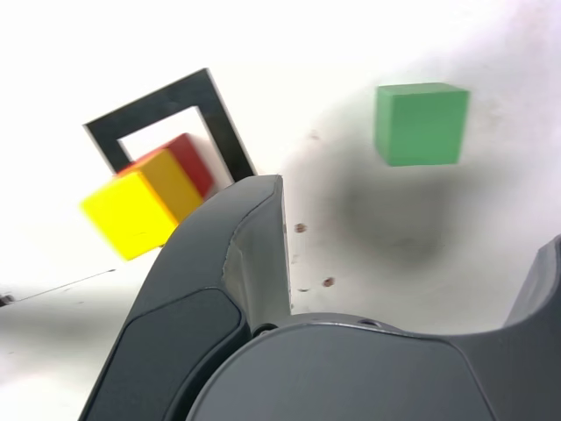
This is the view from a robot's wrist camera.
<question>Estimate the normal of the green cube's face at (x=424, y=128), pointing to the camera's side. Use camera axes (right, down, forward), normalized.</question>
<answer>x=-0.07, y=0.47, z=-0.88</answer>
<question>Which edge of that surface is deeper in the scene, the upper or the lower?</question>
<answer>lower</answer>
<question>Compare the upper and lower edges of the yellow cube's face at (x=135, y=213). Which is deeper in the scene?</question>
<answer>lower</answer>
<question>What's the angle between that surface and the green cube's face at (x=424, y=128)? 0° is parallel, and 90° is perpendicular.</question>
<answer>3 degrees</answer>
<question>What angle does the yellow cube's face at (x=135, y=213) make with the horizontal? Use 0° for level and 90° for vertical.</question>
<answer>1 degree</answer>
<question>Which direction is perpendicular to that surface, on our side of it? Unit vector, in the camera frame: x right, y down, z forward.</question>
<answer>x=-0.04, y=0.44, z=-0.90</answer>
